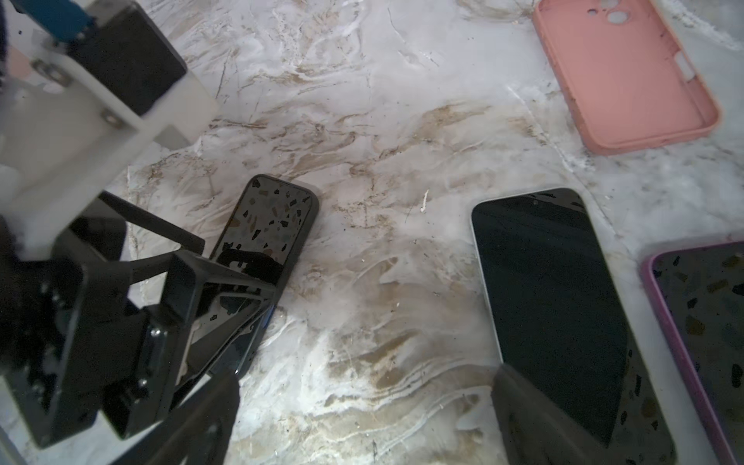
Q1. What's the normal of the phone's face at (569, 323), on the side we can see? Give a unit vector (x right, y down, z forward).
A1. x=-0.22, y=-0.30, z=-0.93

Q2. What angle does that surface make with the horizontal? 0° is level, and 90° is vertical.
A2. 1 degree

